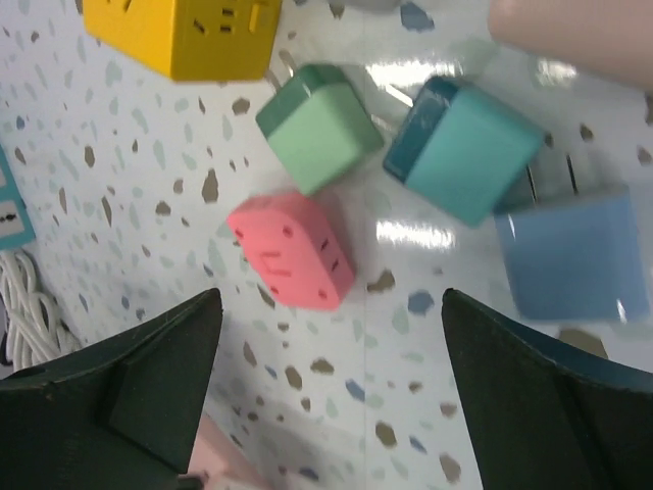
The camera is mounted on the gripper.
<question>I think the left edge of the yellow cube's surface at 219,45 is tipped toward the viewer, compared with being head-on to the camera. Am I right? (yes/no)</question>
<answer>yes</answer>
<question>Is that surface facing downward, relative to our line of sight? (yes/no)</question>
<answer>yes</answer>
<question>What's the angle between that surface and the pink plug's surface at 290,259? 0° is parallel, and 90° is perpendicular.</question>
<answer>80 deg</answer>
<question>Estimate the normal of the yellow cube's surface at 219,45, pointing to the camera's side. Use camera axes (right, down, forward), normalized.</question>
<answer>(0.76, 0.54, -0.35)</answer>
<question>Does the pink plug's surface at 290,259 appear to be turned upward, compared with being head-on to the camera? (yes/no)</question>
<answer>no</answer>
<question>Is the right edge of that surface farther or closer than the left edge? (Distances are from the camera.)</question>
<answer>closer</answer>
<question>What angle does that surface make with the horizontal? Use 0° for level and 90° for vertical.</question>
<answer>16 deg</answer>
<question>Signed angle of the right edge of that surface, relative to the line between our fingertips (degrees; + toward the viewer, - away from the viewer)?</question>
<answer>28</answer>
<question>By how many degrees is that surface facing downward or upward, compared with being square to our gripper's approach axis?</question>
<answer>9 deg upward</answer>
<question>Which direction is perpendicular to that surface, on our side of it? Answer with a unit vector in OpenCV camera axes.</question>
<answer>(-0.48, 0.57, -0.67)</answer>
